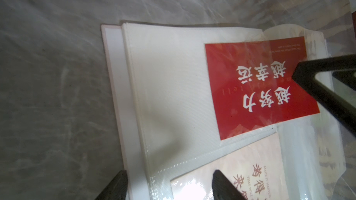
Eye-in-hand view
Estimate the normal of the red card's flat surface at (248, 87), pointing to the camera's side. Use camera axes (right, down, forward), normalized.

(0.32, -0.08, -0.95)

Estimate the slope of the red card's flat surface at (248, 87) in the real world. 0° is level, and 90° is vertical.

5 degrees

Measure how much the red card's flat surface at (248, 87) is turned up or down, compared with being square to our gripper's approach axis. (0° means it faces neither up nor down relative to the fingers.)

up by 29 degrees

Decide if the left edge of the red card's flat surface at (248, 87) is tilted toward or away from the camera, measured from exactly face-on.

toward

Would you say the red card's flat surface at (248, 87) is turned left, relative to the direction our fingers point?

no

